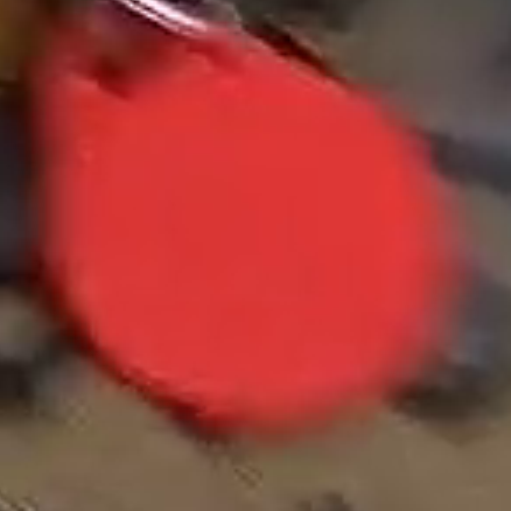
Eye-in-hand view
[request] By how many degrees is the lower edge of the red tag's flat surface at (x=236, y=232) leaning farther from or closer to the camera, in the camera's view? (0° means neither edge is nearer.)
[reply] 24° closer to the camera
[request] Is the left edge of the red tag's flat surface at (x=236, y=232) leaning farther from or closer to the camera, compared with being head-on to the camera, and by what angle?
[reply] 5° closer to the camera
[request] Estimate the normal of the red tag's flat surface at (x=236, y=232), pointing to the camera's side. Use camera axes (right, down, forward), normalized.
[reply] (0.09, -0.40, -0.91)
